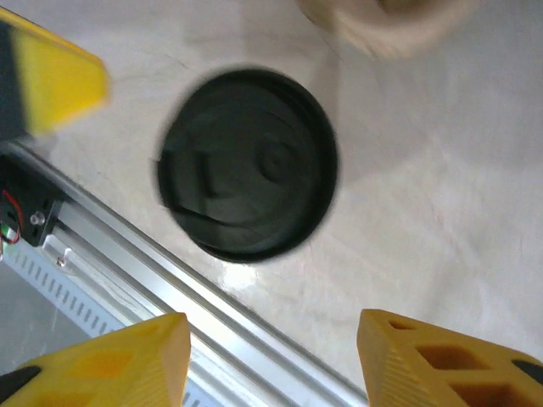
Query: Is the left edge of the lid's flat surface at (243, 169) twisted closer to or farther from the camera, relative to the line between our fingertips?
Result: Farther.
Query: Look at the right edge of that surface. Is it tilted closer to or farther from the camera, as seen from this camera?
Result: Closer.
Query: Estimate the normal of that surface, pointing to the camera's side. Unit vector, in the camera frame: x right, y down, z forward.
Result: [-0.27, 0.11, -0.96]
